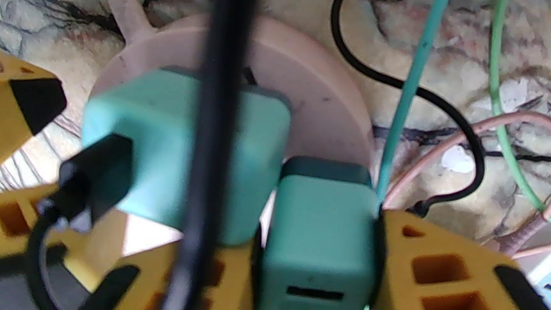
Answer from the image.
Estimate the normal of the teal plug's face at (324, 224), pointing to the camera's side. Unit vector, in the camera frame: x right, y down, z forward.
(0.11, -0.80, -0.59)
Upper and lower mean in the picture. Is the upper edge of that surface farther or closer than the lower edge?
farther
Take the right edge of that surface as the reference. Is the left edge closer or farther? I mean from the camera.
closer
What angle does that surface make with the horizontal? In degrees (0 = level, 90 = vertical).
84°
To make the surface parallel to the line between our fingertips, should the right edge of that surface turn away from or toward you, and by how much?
turn it toward me by 9°
